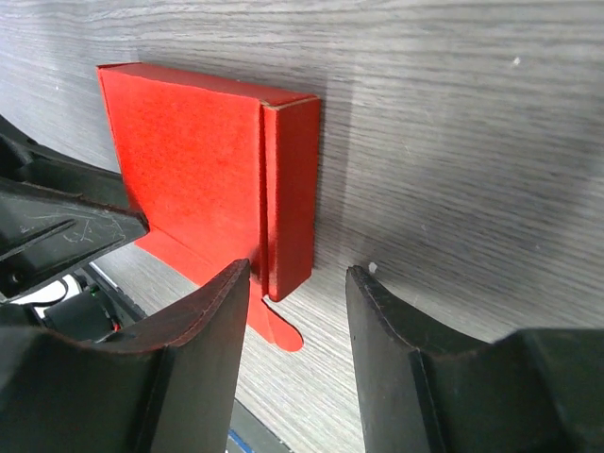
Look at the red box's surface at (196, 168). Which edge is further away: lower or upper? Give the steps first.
Normal (right, down, forward): (-0.65, 0.38, -0.66)
Result: Lower.
